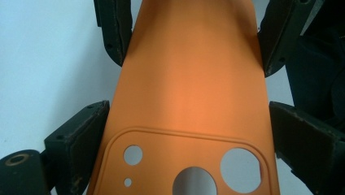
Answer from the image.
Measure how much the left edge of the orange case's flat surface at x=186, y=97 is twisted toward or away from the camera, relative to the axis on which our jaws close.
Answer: Toward the camera by 3°.
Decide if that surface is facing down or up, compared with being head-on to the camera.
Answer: Up.
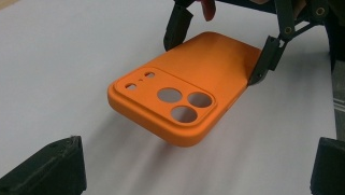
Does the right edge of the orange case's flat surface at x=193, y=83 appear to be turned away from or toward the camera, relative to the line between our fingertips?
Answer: Away from the camera.
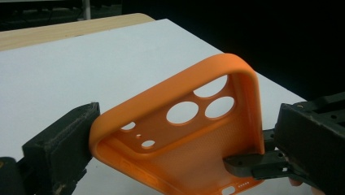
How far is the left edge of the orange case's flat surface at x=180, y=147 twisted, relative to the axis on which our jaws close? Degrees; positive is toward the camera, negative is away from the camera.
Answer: 11
